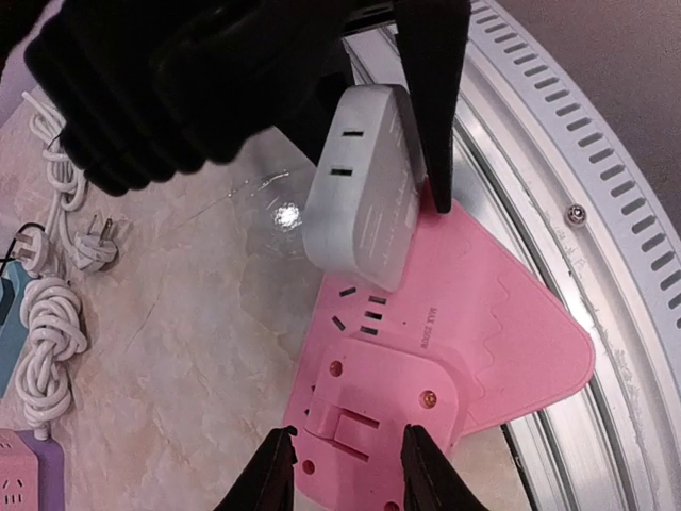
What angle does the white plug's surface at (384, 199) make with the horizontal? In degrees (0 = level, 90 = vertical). 81 deg
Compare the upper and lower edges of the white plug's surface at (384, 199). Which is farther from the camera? the lower edge
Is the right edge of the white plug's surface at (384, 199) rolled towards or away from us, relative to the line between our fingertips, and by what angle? away from us by 59 deg
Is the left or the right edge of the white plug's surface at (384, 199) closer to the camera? the left edge
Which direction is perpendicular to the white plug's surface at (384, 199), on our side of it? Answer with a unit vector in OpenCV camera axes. (0.86, 0.15, -0.49)
